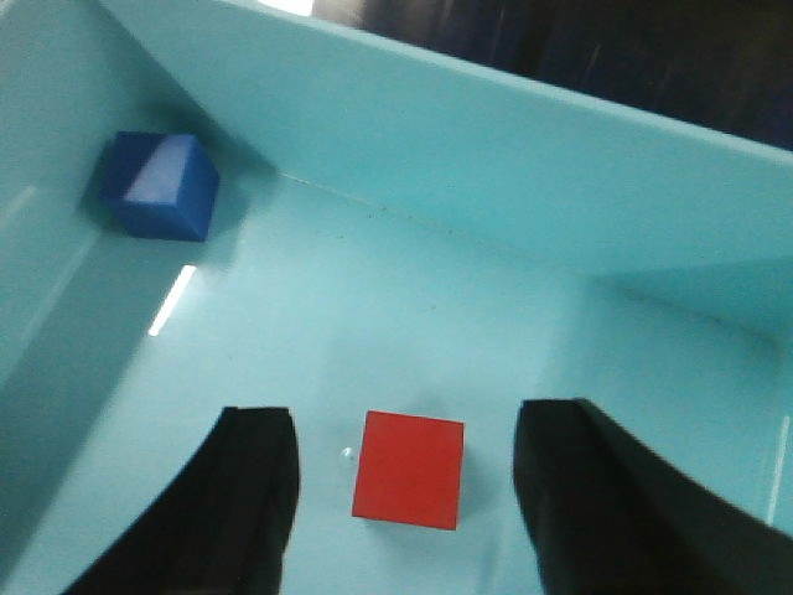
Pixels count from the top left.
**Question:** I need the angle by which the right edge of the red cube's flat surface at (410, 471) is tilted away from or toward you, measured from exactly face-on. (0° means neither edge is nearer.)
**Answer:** away from me by 1 degree

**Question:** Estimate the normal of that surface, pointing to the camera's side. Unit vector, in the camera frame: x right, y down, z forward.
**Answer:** (0.00, -0.38, -0.93)

